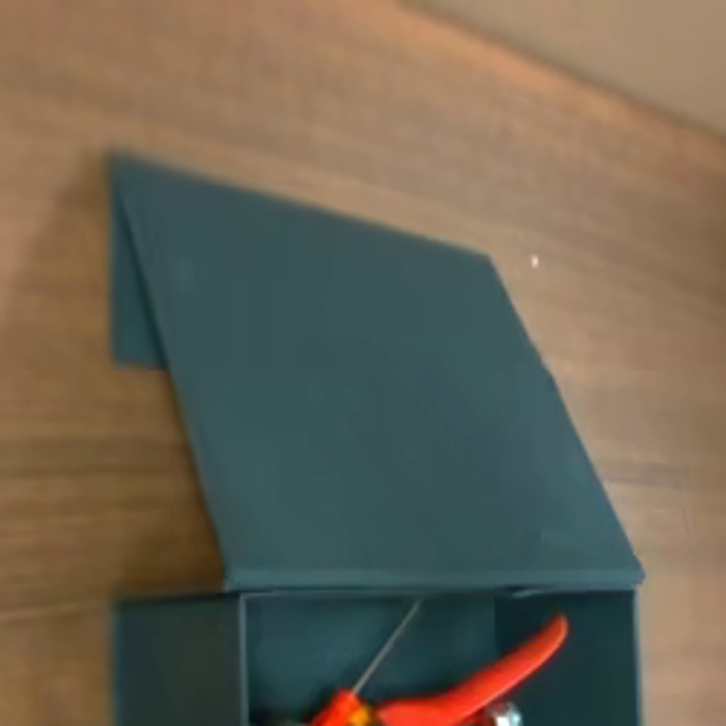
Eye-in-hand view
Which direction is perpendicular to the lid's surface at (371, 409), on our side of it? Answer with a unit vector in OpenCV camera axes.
x=0.54, y=-0.63, z=-0.56
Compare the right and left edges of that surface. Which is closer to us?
left
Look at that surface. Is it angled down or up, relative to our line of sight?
up
